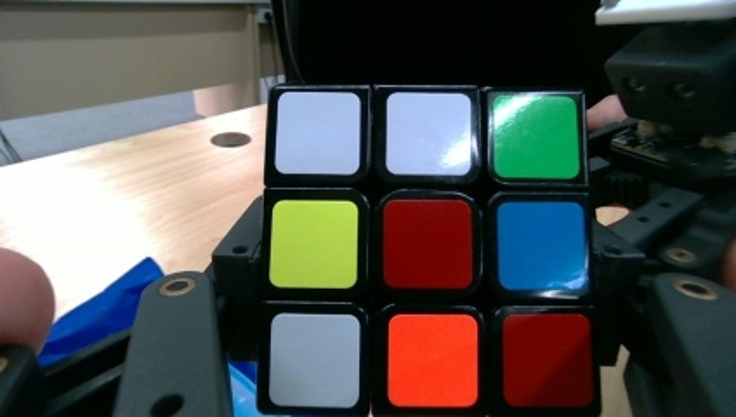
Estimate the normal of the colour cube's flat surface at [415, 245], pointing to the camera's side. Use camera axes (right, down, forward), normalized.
x=-0.07, y=-0.06, z=-1.00
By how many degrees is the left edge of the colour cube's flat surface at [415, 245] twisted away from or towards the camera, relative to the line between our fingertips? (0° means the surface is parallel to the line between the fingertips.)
4 degrees away from the camera.
